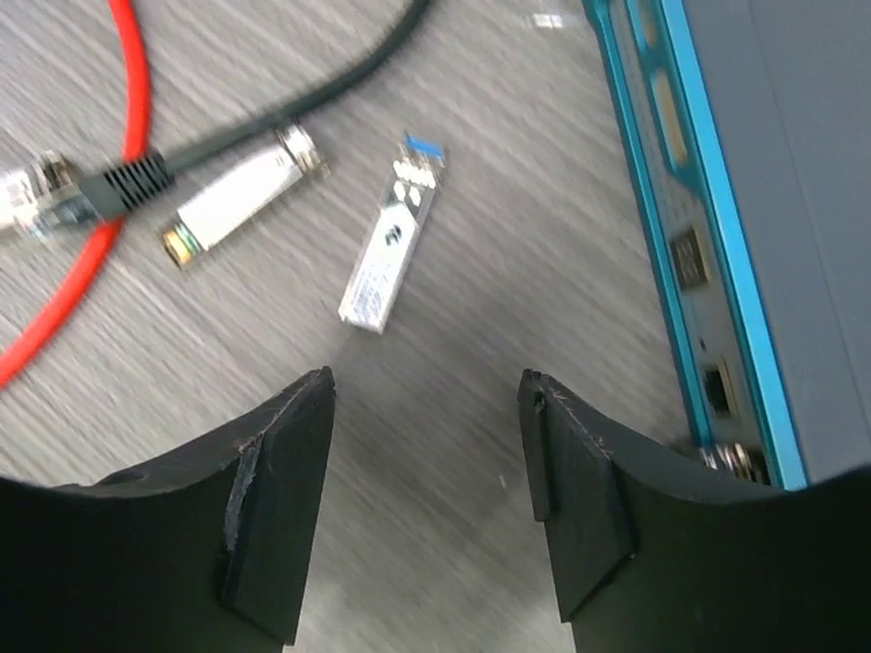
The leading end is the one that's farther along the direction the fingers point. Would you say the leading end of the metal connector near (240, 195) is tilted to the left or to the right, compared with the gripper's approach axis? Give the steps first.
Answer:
Ends: right (312, 141); left (165, 251)
Axis, left to right (right, down, forward): x=0.79, y=-0.61, z=0.05
Fingers: x=0.01, y=-0.77, z=0.64
Result: To the right
